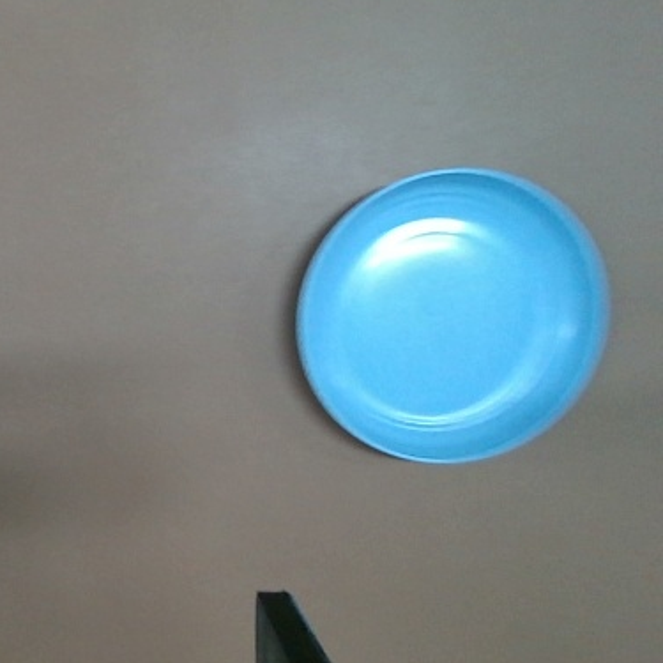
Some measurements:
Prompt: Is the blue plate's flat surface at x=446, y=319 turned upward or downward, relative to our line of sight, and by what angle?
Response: down by 5 degrees

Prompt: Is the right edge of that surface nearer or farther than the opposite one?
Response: farther

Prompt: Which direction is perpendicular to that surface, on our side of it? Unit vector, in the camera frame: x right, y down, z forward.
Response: (0.25, 0.09, -0.96)

